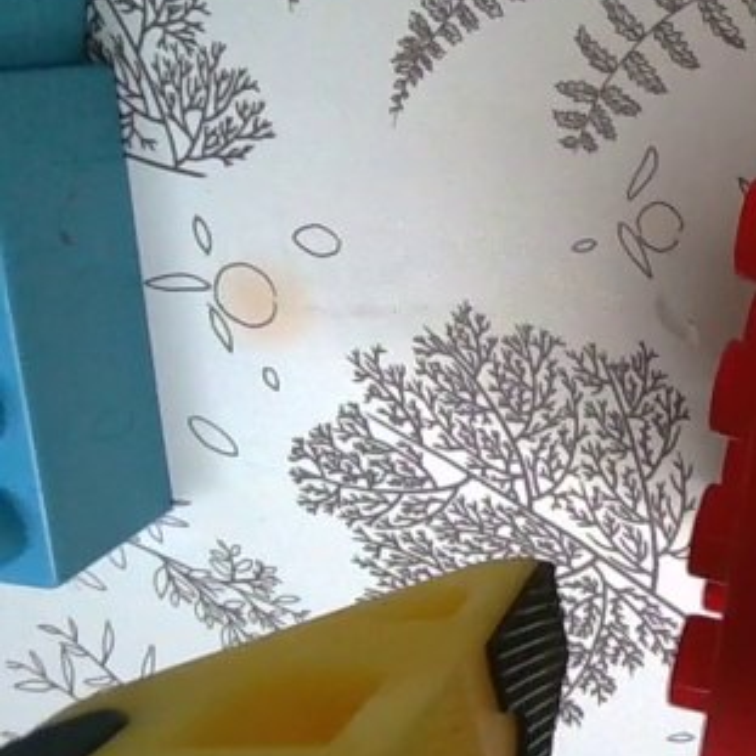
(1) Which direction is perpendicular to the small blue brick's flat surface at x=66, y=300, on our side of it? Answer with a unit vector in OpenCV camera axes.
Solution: x=0.85, y=0.11, z=-0.51
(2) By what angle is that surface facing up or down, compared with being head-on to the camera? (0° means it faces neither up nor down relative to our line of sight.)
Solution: down by 7°
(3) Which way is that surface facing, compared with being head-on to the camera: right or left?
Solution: right
